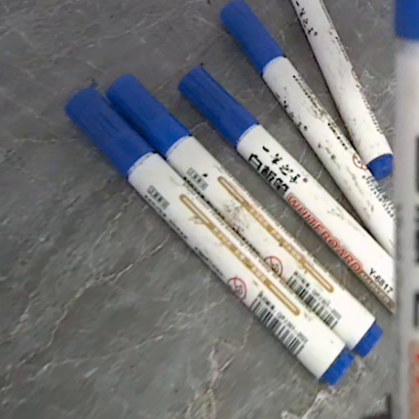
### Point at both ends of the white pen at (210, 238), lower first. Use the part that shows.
(341, 377) and (74, 94)

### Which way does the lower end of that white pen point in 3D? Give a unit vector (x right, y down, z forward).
(0.68, 0.69, -0.23)

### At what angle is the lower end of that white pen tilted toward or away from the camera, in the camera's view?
12° toward the camera.

